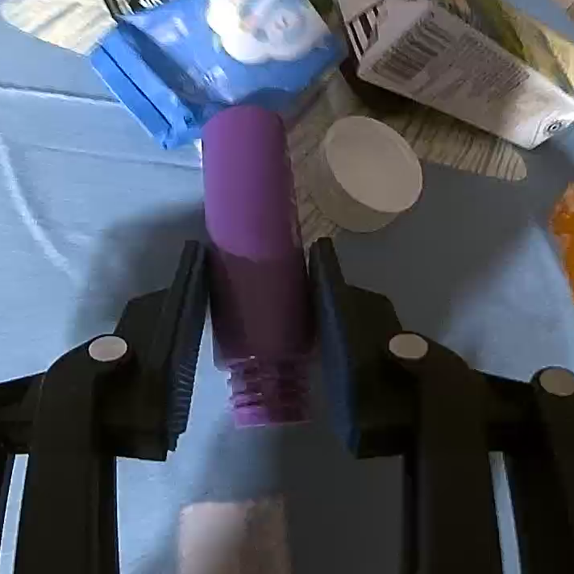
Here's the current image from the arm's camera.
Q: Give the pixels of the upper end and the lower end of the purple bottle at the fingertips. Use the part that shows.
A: x=239, y=105 and x=270, y=425
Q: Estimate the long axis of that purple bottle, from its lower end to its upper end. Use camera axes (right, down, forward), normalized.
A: (-0.12, -0.97, 0.20)
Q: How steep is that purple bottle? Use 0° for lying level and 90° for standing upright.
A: 5°
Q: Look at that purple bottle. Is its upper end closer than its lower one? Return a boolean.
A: False
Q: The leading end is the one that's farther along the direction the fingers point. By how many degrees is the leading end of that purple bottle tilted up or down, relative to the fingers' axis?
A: Up by 45°
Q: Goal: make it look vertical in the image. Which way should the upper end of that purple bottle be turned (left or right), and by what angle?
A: Turn it right by 6°
